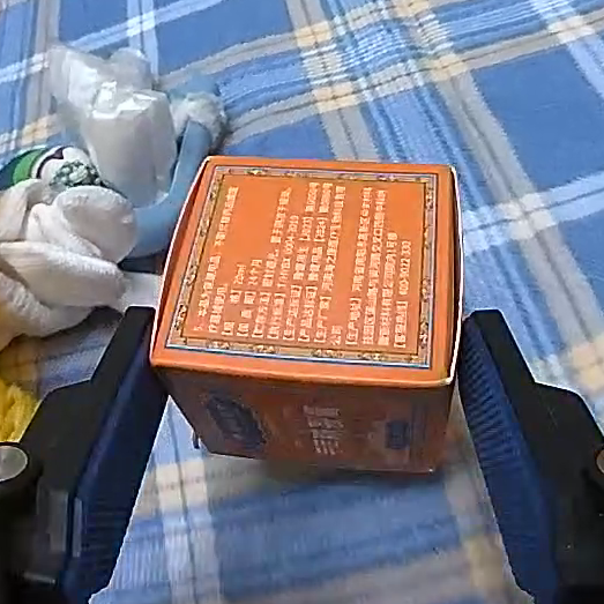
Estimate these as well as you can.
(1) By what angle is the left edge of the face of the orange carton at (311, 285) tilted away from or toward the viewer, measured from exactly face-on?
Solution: 7° away from the viewer
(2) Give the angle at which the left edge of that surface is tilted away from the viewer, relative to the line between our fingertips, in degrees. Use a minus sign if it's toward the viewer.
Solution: 6
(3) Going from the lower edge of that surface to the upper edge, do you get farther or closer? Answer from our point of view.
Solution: Farther
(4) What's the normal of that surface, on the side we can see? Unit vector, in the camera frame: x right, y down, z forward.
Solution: [-0.12, -0.44, -0.89]
